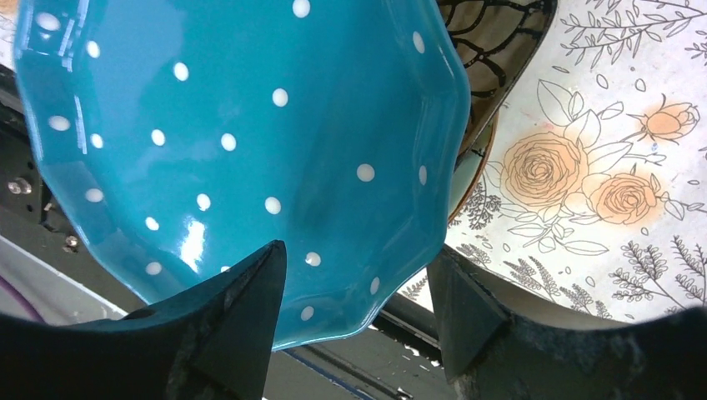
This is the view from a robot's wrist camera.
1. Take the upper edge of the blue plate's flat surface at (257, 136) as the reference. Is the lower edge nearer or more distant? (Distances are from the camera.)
more distant
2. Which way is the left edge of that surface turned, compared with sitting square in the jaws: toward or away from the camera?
away
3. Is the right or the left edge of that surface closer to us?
right
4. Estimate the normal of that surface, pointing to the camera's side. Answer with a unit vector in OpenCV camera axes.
[-0.31, 0.30, -0.91]
